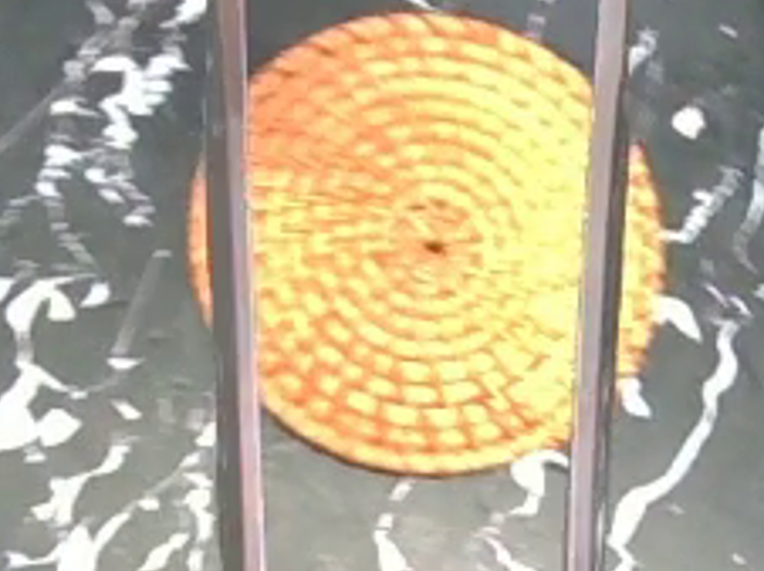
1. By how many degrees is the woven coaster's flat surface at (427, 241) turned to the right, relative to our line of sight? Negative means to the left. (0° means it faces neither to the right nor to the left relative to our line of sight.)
8
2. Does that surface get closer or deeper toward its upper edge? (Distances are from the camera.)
Deeper
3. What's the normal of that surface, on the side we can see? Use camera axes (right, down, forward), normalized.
[0.10, -0.26, -0.96]
